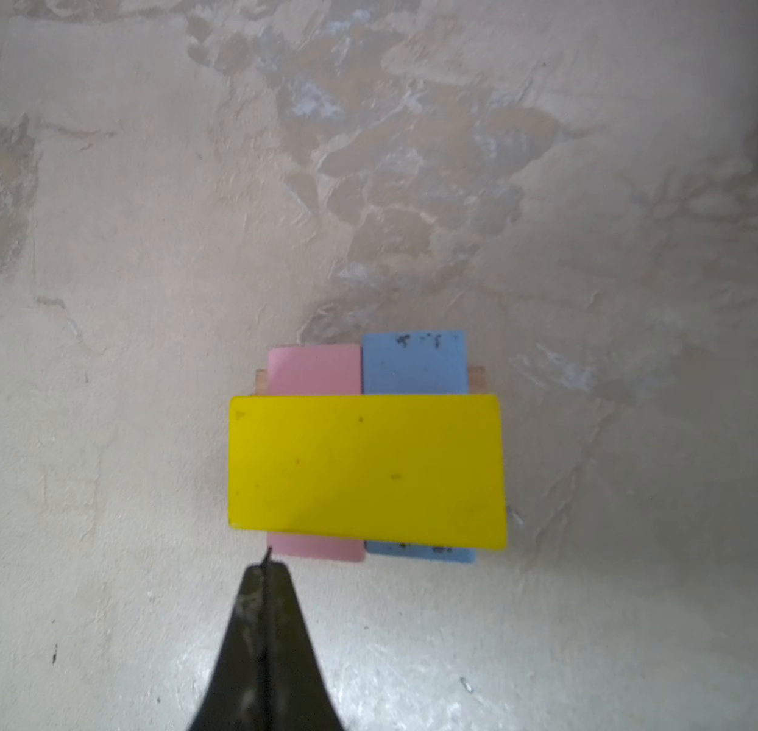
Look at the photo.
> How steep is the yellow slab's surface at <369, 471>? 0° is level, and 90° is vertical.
2°
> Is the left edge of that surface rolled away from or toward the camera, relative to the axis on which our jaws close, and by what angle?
away by 15°
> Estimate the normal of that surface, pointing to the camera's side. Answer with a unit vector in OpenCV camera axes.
[0.02, -0.12, -0.99]
